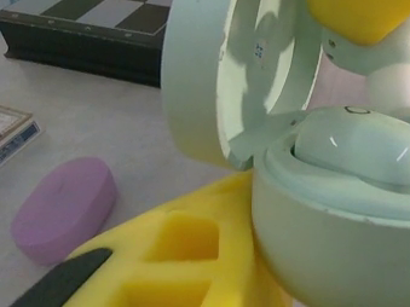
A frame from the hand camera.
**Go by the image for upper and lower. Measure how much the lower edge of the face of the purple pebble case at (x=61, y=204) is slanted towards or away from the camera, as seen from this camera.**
towards the camera by 40°

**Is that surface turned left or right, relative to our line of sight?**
left

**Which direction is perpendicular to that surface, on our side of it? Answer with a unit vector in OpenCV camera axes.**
(-0.22, -0.64, -0.73)

